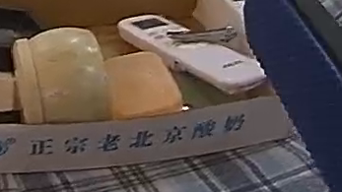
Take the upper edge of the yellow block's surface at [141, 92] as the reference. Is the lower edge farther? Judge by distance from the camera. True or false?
false
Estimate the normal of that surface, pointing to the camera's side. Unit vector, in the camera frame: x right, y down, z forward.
(0.05, -0.70, -0.71)
